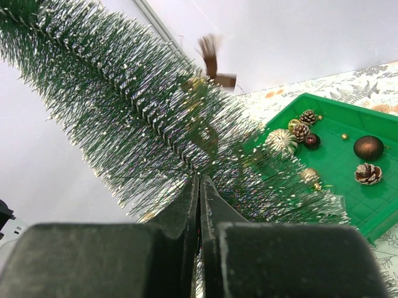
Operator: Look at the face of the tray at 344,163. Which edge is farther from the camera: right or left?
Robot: The left edge.
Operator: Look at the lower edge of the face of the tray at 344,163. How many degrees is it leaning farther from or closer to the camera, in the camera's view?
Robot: Closer to the camera by 40°.
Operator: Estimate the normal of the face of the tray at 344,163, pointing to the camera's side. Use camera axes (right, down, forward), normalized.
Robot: x=-0.60, y=-0.65, z=-0.46
